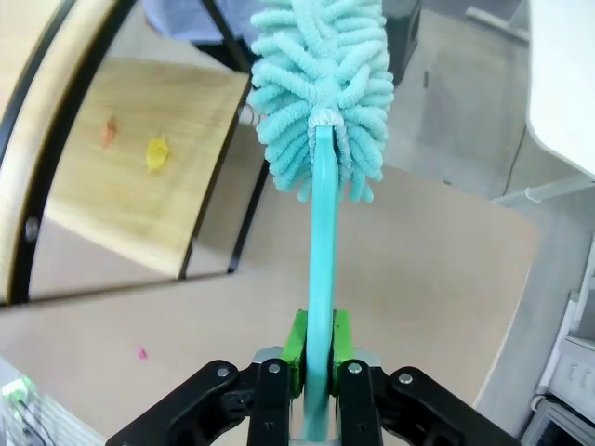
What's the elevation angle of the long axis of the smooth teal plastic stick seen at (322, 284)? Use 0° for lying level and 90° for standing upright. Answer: 1 degree.
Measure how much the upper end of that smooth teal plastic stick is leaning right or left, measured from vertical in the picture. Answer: Right by 3 degrees.
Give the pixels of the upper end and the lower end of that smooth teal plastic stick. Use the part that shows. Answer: (327, 126) and (312, 441)
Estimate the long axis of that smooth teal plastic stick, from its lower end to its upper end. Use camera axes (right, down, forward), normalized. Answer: [0.04, -0.99, 0.11]
